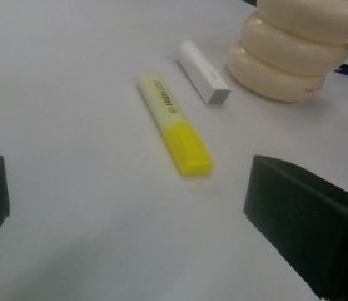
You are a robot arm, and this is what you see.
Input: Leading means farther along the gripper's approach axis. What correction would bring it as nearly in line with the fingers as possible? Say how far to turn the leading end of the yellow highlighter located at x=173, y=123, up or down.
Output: Turn it down by 31°
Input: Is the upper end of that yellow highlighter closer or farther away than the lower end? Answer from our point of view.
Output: Farther away
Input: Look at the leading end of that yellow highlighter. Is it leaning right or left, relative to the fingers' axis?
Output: Left
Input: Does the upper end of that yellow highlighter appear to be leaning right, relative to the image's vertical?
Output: No
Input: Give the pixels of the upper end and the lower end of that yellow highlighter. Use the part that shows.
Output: x=145, y=71 and x=201, y=176
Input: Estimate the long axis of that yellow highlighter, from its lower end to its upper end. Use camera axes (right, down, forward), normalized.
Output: (-0.35, -0.74, 0.58)
